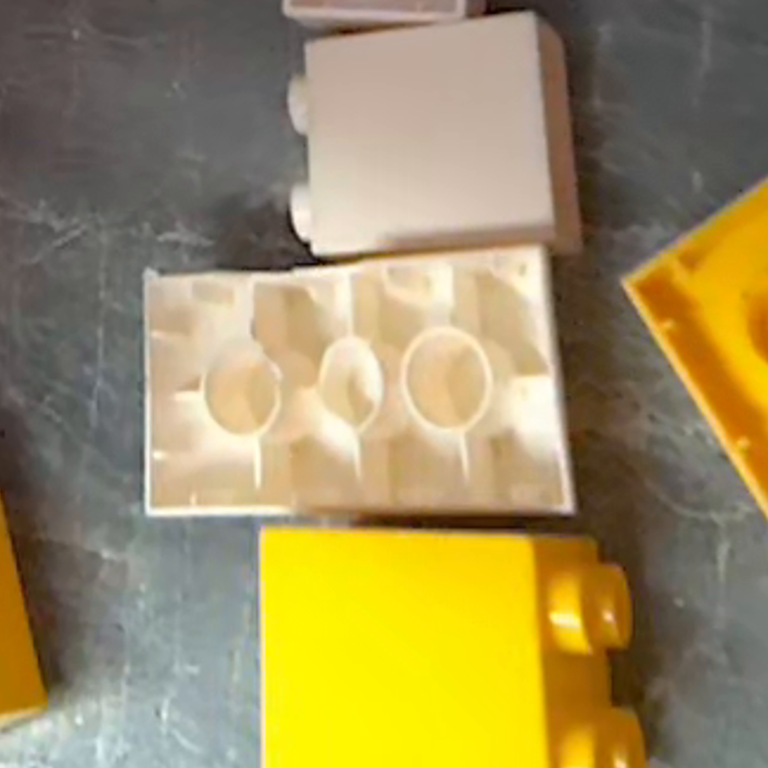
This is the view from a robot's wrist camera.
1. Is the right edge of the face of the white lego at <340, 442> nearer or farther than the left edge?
nearer
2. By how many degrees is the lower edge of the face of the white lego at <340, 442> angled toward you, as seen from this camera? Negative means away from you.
4
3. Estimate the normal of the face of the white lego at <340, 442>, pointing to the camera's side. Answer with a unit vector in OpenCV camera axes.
x=-0.37, y=-0.08, z=-0.92
